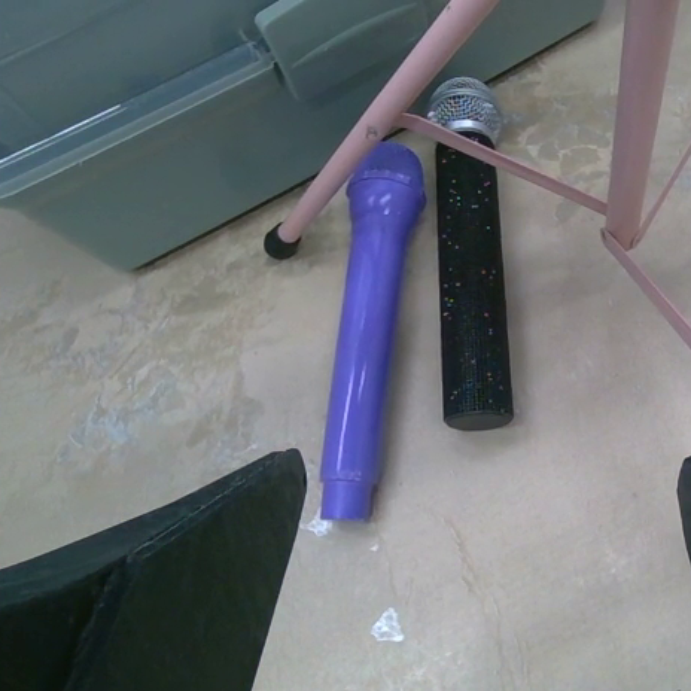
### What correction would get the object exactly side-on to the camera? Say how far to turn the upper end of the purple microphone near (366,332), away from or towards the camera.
Turn it 21 degrees towards the camera.

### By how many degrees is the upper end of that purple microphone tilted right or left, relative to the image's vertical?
7 degrees right.

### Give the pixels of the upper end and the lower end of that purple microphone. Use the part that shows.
(389,142) and (344,520)

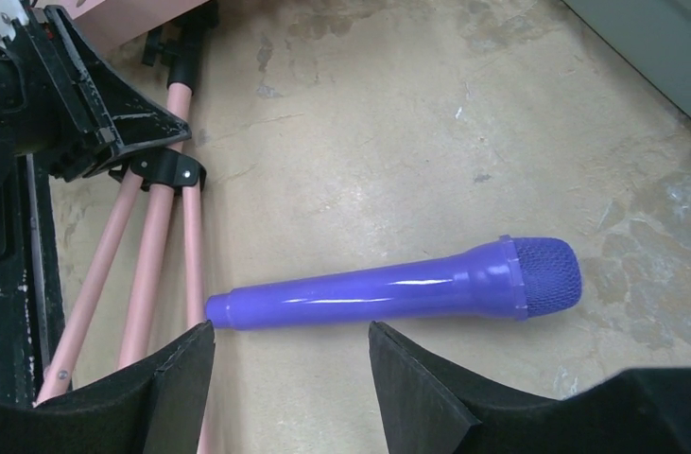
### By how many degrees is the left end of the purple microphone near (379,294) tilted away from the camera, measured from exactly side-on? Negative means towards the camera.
14

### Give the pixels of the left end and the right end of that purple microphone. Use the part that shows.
(206,312) and (579,272)

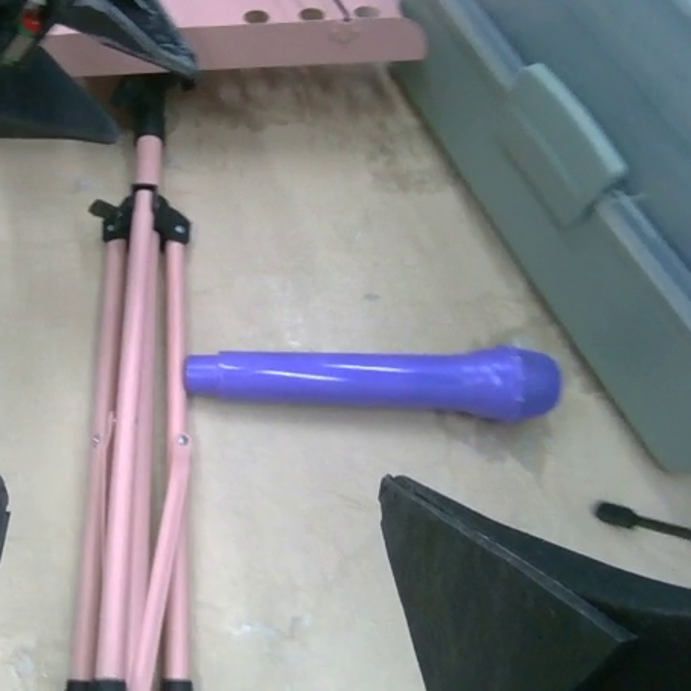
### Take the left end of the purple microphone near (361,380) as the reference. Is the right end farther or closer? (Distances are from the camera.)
Farther.

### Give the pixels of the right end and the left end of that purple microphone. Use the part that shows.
(560,389) and (184,372)

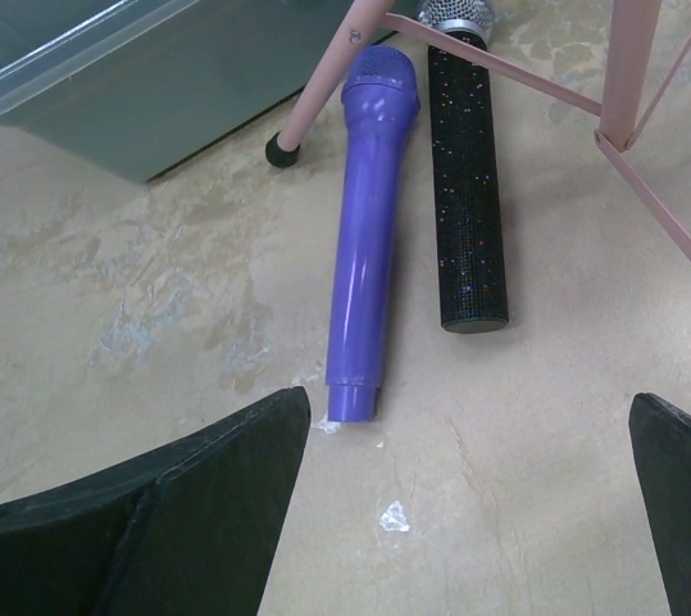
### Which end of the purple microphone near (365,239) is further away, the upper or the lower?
Upper.

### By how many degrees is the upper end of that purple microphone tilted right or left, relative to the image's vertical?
5 degrees right.

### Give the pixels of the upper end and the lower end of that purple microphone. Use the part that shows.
(382,45) and (349,422)

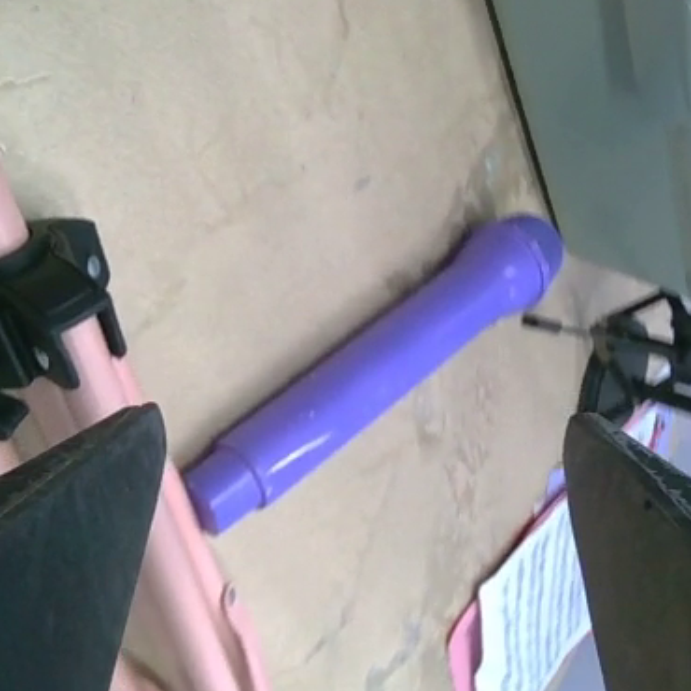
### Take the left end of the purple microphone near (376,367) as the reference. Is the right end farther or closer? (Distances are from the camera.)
Farther.

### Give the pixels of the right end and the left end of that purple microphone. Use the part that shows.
(553,228) and (192,512)

